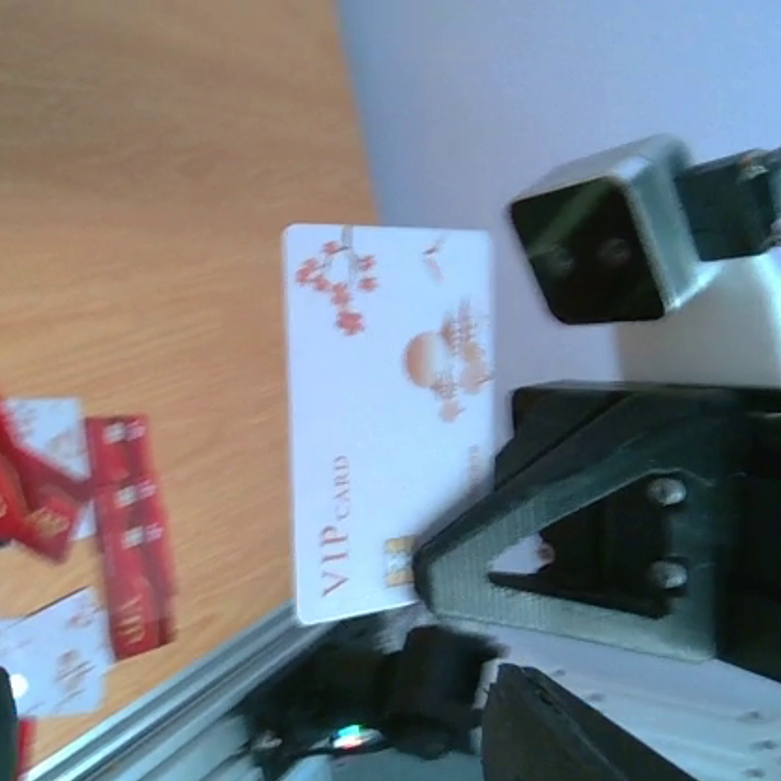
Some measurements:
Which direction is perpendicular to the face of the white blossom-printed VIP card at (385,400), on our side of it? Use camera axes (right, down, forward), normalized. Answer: [0.59, 0.06, -0.81]
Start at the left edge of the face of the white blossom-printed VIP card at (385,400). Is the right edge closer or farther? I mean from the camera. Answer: farther
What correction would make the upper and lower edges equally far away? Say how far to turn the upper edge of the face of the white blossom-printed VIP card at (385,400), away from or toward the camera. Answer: turn it away from the camera by 5 deg
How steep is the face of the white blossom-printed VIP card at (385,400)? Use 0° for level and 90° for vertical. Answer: 27 deg
